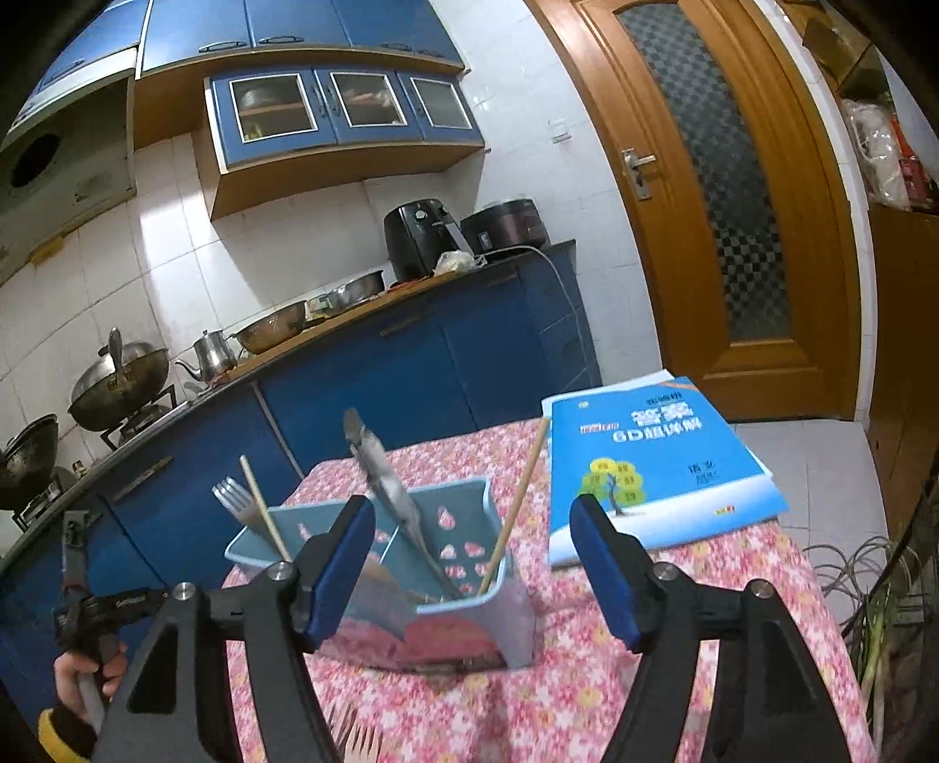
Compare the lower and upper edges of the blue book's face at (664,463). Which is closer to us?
lower
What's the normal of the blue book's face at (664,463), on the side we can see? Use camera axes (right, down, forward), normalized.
[-0.26, -0.92, -0.30]
